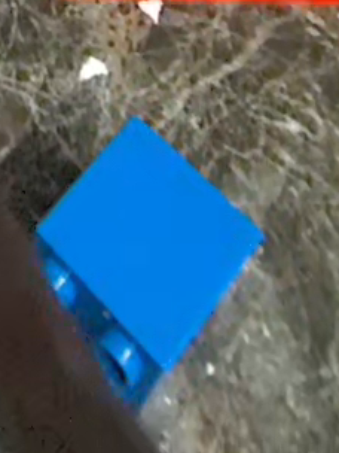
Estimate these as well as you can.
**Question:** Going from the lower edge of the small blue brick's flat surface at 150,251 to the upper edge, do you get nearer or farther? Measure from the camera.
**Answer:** Farther.

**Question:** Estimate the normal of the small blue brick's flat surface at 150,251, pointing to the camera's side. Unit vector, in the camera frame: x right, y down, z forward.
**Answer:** (0.26, -0.40, -0.88)

